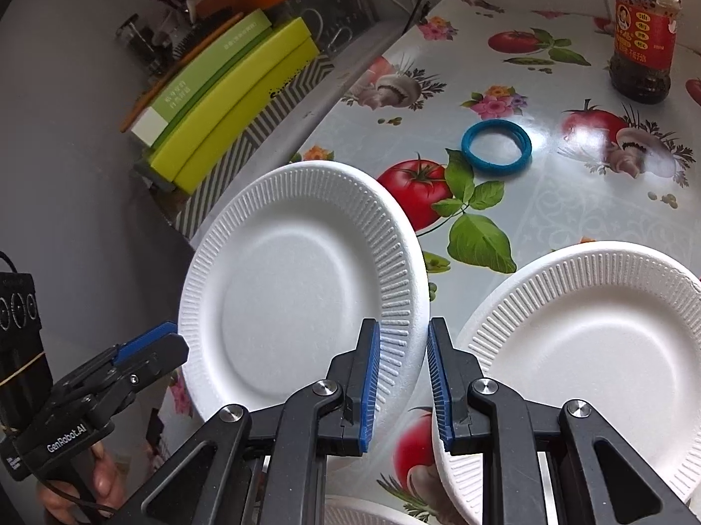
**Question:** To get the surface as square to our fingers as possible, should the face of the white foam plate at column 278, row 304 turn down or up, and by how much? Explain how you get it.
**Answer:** Normal (right, down, forward): [-0.45, -0.28, -0.85]
Fingers: [0.15, -0.30, 0.94]
Result: turn it down by 35 degrees

